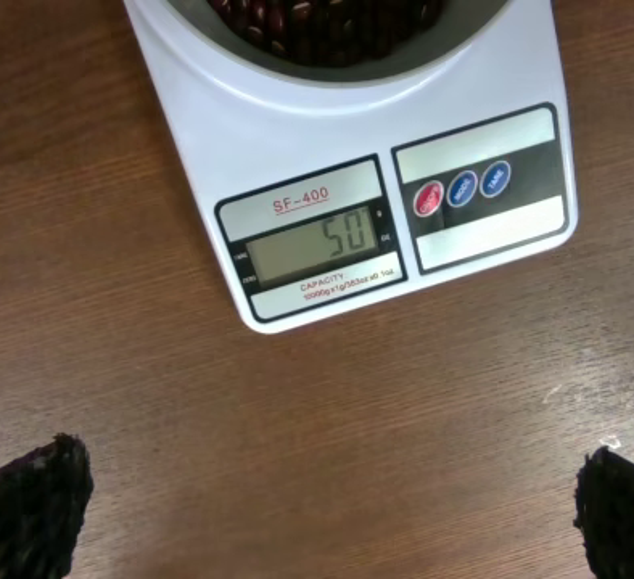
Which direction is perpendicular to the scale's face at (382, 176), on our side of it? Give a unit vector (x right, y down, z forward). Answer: (0.07, 0.33, -0.94)
